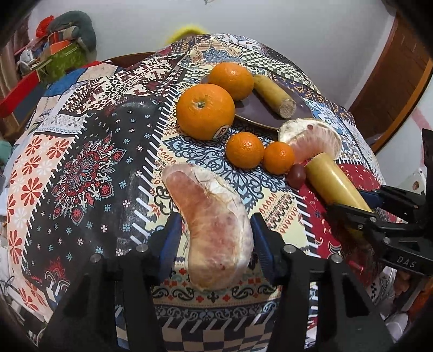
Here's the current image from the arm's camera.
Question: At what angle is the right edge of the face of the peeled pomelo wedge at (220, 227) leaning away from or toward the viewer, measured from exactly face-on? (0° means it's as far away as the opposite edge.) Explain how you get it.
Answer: Normal (right, down, forward): (-0.16, -0.45, -0.88)
Result: 8 deg toward

